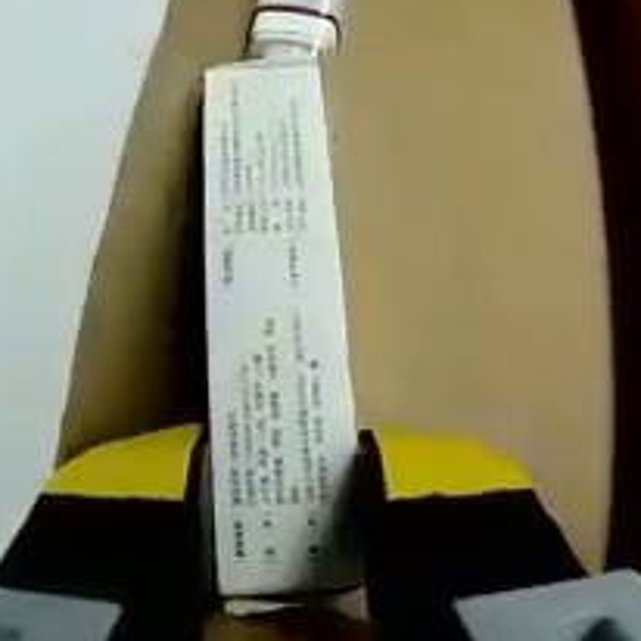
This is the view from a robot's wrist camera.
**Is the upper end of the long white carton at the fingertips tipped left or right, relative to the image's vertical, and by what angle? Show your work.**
Ends: upper <267, 62>; lower <284, 594>
Result: Left by 2°

